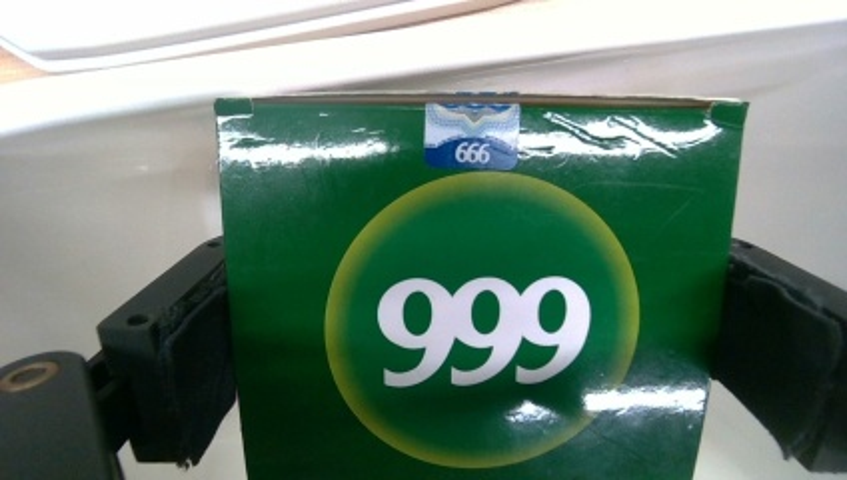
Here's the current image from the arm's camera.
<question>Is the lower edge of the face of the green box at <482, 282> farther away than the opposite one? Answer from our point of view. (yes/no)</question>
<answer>yes</answer>
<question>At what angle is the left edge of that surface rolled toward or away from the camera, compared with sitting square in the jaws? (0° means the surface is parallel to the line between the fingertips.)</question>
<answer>3° toward the camera</answer>
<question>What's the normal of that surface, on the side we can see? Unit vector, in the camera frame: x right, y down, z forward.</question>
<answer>x=0.05, y=0.18, z=-0.98</answer>
